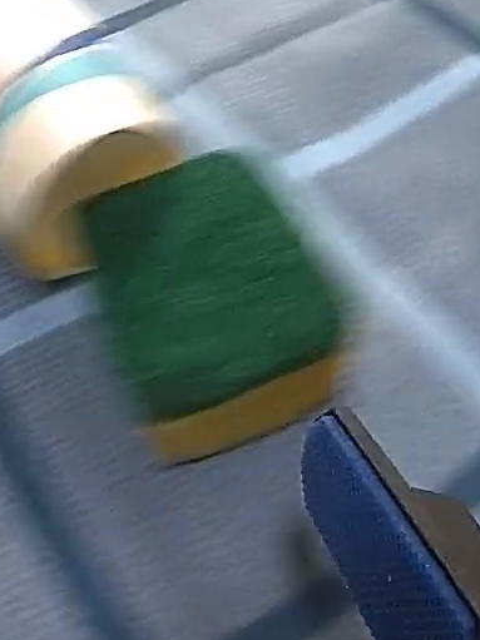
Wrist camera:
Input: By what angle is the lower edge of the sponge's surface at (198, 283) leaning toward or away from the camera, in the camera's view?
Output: toward the camera by 37 degrees
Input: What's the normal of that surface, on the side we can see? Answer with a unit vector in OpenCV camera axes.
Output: [-0.04, -0.56, -0.83]
